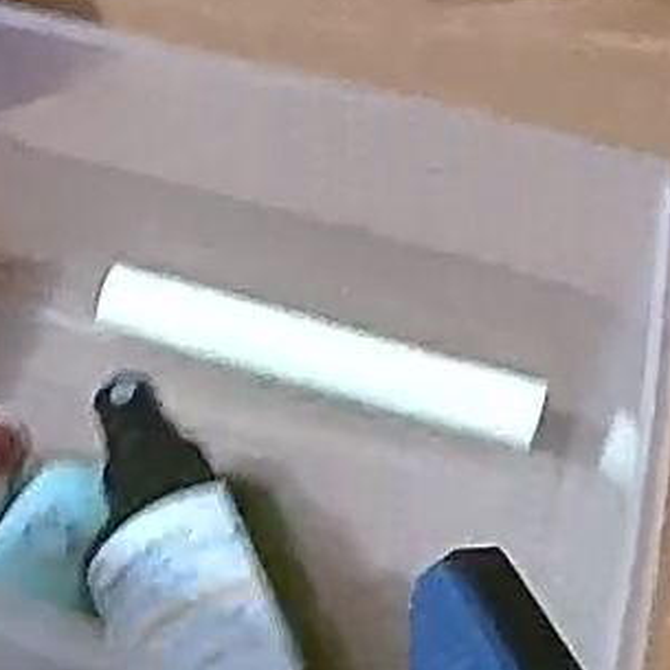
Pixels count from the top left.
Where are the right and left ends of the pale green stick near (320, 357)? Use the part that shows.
(541, 422) and (97, 291)
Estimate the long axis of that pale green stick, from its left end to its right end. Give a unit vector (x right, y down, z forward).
(0.95, 0.28, -0.12)
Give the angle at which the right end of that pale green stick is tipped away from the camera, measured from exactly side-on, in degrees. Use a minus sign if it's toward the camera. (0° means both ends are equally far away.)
-7
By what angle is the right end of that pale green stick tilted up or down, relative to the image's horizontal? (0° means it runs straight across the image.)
16 degrees down
